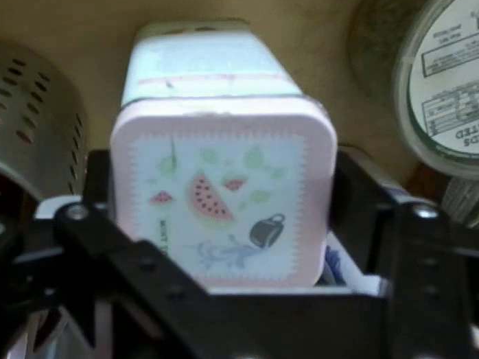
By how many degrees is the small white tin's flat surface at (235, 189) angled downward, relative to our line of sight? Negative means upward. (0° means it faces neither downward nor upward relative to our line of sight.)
29
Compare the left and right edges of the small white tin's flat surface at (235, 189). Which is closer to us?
Left
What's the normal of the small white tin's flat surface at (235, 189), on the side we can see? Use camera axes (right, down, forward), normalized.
x=0.16, y=0.46, z=-0.87
